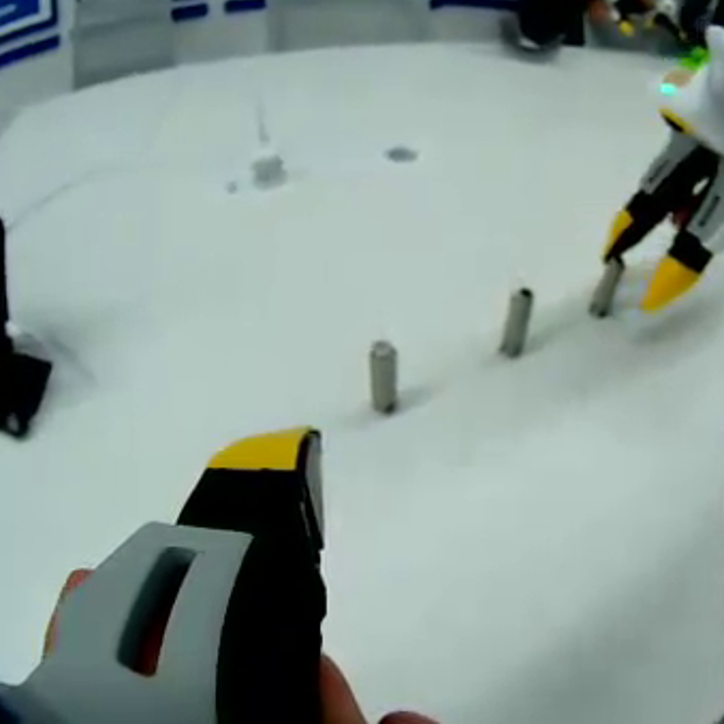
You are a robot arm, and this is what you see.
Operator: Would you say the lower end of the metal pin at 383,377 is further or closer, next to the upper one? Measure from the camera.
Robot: Further.
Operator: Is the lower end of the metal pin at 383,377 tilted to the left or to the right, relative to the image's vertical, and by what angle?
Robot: 2° right.
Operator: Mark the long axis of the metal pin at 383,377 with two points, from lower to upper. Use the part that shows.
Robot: 385,413 and 382,340
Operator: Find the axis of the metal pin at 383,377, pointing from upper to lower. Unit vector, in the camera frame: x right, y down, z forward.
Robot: (0.04, 0.64, 0.76)
